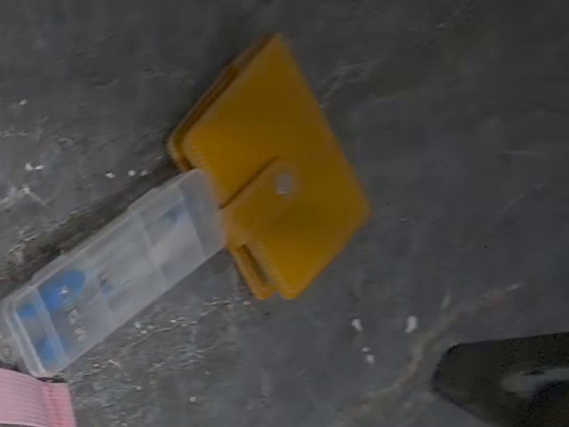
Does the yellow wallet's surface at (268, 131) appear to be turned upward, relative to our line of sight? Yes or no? yes
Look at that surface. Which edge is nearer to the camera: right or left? left
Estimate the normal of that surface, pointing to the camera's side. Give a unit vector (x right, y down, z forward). [0.76, -0.15, -0.63]
